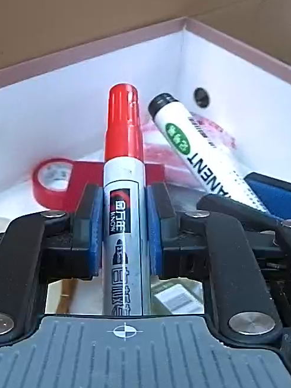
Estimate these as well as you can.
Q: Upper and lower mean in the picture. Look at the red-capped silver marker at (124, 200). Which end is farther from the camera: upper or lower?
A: upper
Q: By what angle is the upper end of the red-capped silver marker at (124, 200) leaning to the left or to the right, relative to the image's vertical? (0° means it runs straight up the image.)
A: left by 1°
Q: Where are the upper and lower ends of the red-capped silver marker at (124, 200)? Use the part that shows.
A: (123, 83) and (125, 317)
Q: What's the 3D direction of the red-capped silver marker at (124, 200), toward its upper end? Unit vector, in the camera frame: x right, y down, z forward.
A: (-0.04, -0.72, 0.69)
